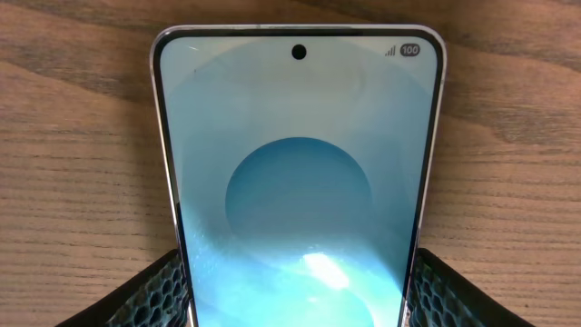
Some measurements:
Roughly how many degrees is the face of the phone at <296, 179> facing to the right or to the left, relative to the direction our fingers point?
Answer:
Right by 1 degree.
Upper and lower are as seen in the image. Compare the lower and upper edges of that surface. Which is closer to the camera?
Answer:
Upper.
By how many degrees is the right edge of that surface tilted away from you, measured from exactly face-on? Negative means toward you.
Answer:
2
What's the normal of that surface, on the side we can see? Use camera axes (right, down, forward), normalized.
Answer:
[0.01, 0.31, -0.95]
